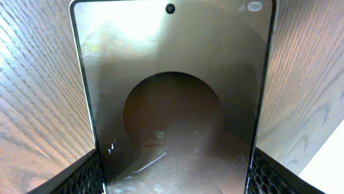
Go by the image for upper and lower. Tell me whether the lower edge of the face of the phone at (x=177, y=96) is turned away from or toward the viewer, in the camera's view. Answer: away
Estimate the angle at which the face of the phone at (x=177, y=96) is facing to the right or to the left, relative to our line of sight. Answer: 2° left
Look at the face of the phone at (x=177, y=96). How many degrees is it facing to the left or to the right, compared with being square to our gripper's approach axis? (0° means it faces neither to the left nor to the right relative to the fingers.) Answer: 3° left
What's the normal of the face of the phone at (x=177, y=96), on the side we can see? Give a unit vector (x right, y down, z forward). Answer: x=-0.06, y=0.33, z=-0.94
